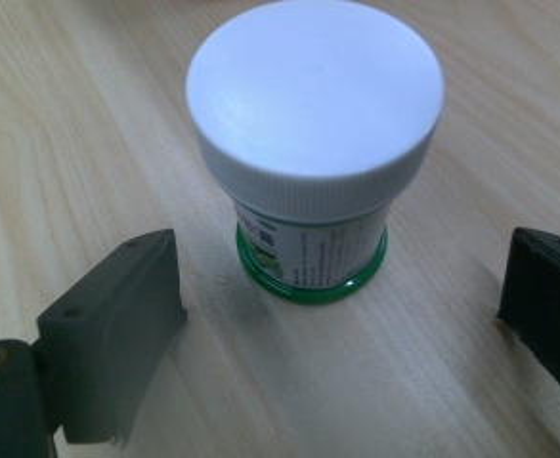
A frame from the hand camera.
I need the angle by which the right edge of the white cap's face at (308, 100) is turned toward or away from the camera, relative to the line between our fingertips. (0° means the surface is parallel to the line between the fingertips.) Toward the camera by 1°.
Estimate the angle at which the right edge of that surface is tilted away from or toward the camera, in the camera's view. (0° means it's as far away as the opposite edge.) Toward the camera by 1°.
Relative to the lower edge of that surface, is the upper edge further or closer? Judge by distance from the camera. Further.
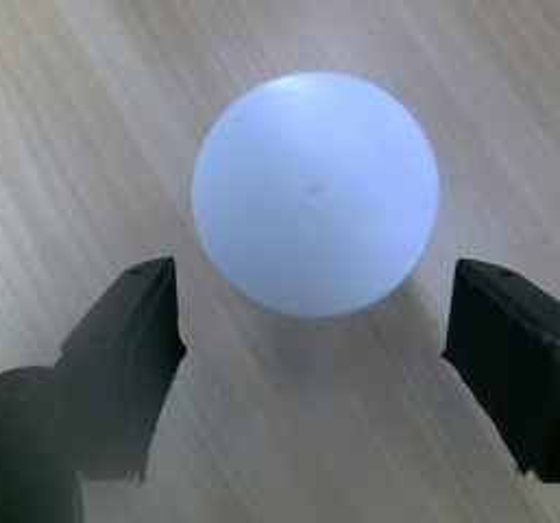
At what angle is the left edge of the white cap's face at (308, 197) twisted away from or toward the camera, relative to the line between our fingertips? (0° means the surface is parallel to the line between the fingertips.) Away from the camera by 5°.
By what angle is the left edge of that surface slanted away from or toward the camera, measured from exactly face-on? 0°.
